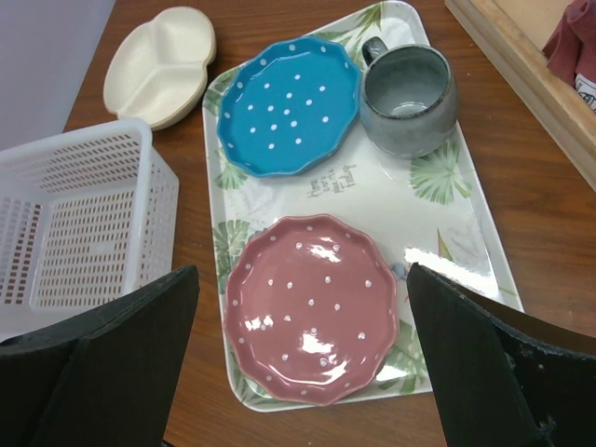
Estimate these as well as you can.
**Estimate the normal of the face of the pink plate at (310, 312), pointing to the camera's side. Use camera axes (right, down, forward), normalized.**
(-0.39, -0.23, -0.89)

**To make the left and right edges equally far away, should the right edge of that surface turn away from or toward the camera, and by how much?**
turn it 21° away from the camera

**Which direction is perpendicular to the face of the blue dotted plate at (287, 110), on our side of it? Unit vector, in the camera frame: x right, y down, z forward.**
(-0.39, -0.26, -0.88)

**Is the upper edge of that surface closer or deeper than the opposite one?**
deeper

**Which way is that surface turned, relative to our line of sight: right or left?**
left

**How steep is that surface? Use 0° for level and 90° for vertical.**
4°

